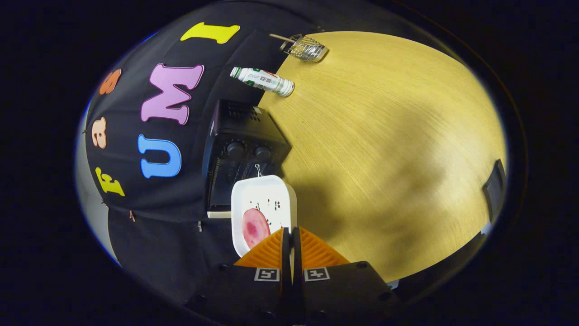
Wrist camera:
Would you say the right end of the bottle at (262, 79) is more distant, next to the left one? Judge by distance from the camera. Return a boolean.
True
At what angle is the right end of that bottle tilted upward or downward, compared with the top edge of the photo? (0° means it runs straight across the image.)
Down by 18 degrees.
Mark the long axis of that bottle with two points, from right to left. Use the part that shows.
(292, 90) and (231, 71)
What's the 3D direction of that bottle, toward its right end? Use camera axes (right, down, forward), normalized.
[0.82, 0.11, 0.56]
